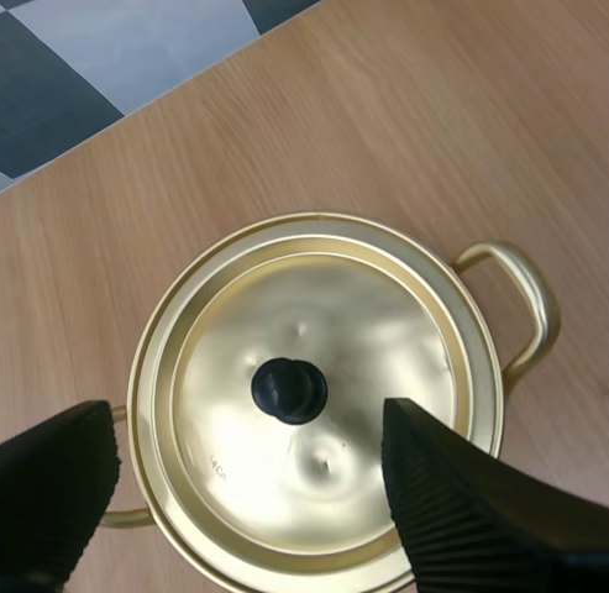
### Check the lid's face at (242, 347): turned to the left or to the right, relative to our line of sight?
left

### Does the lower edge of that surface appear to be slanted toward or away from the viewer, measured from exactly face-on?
toward

